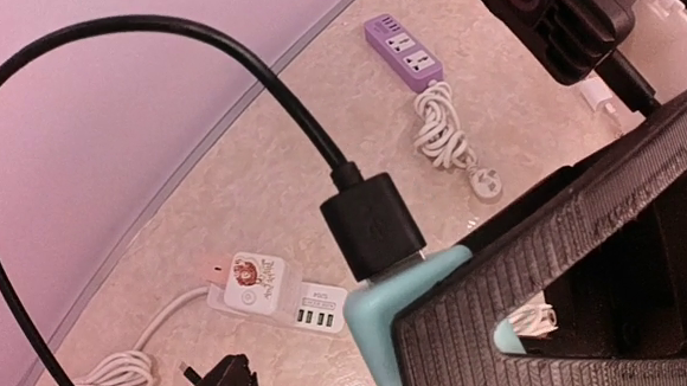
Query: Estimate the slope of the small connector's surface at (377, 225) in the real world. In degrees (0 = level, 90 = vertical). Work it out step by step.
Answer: Normal (right, down, forward): (0.00, -0.20, -0.98)
Up: (-0.18, -0.48, -0.86)
Result: 20°.
